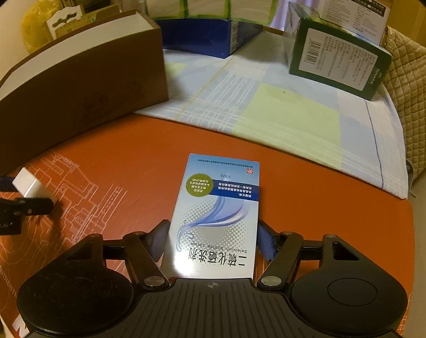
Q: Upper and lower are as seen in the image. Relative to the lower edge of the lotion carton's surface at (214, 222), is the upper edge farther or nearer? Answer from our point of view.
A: Farther.
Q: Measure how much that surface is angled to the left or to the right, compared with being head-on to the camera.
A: Left by 1 degree.
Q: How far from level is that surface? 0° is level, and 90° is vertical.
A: 3 degrees.
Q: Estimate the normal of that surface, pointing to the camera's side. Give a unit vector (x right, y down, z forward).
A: x=-0.03, y=-0.58, z=-0.81
